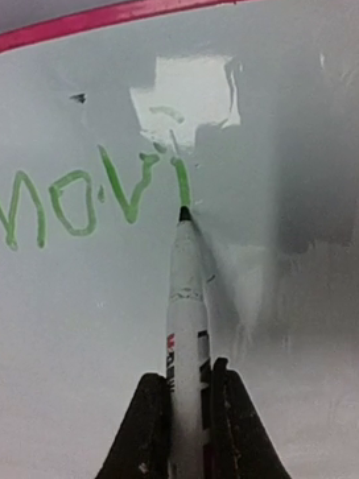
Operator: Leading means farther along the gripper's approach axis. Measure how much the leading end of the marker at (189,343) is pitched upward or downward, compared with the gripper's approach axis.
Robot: 5 degrees down
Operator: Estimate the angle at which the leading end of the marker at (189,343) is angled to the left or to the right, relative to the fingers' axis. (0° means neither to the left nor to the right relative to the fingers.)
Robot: 0 degrees
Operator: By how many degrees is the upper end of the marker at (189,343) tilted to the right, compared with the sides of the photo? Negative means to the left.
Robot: -1
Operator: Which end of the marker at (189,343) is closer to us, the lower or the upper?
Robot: lower
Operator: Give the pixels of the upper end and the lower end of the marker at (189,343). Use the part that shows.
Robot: (186,207) and (192,478)
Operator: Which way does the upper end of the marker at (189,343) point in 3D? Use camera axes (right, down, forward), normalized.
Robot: [0.00, -0.52, 0.85]
